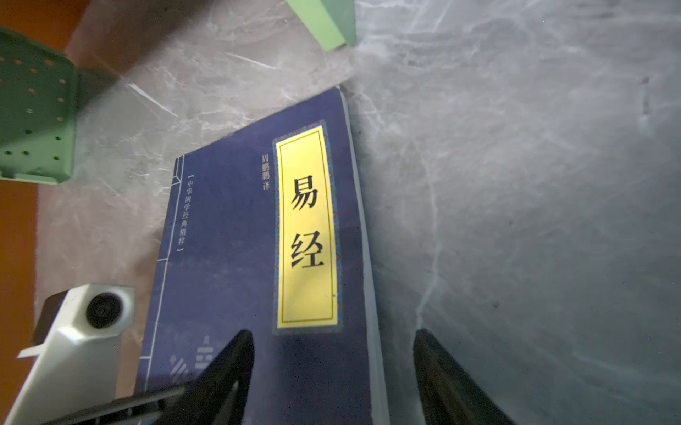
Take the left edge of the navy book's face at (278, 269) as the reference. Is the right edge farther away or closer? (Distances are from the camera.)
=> Closer
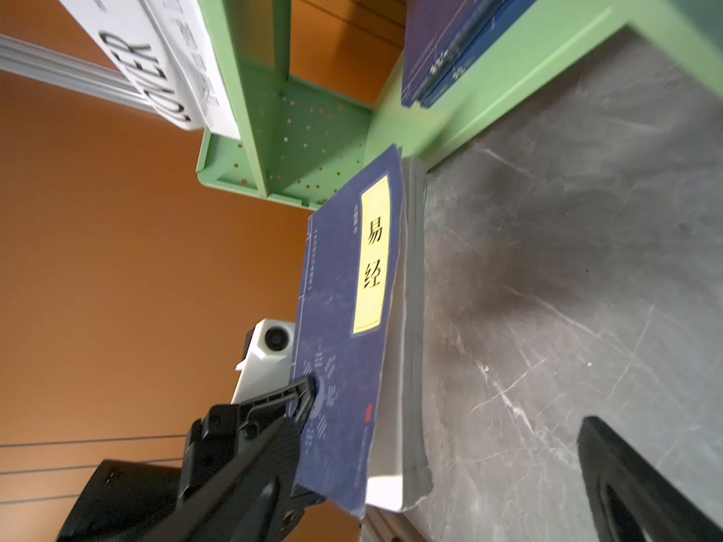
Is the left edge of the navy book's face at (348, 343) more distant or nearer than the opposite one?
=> More distant
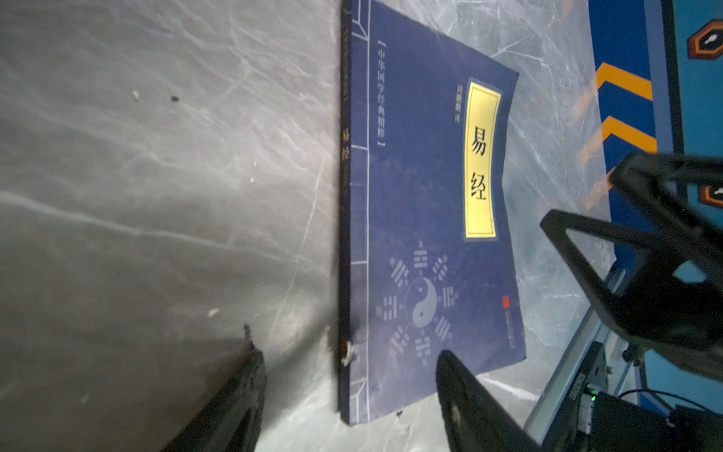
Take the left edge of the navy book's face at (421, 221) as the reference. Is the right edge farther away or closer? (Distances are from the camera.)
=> Farther away
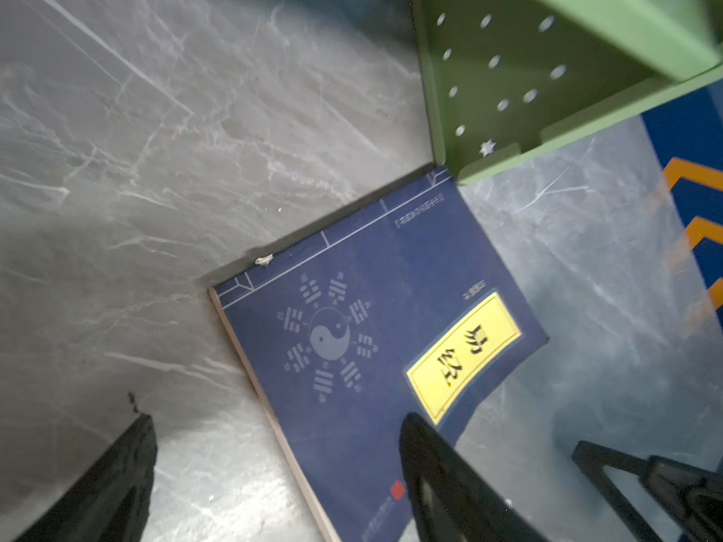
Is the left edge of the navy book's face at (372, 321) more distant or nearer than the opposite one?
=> Nearer
